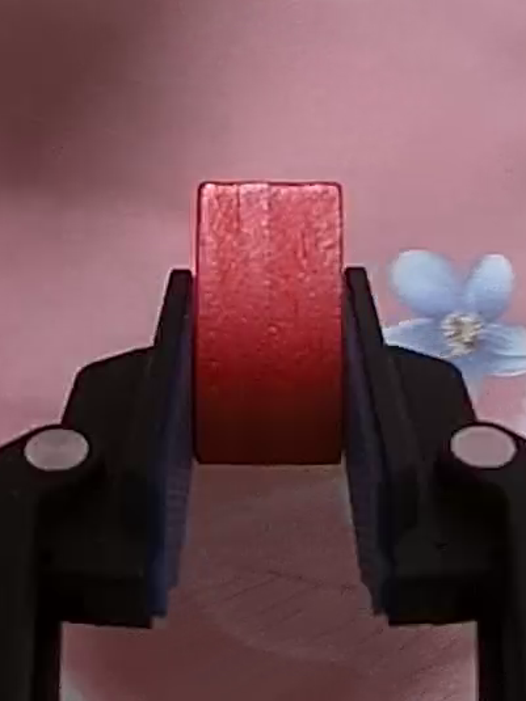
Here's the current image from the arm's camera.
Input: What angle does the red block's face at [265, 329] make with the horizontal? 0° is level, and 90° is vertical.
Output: 11°
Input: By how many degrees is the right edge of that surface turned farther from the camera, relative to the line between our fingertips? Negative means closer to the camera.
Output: -1
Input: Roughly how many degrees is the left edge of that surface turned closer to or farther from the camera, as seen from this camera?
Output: 0°
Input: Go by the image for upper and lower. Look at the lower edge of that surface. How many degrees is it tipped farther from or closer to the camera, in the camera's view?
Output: farther from the camera by 1°
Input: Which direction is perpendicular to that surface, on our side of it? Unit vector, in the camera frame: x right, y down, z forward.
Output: [-0.01, 0.04, -1.00]
